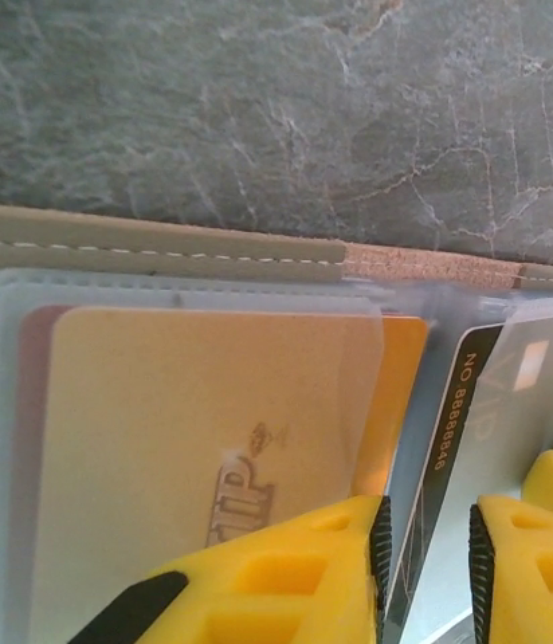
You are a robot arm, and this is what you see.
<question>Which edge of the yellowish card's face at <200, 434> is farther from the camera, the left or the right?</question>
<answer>The right edge.</answer>
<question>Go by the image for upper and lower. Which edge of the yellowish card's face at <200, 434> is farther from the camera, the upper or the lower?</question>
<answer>The lower edge.</answer>
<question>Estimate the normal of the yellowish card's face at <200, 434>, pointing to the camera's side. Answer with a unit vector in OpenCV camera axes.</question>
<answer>[0.38, 0.37, -0.85]</answer>
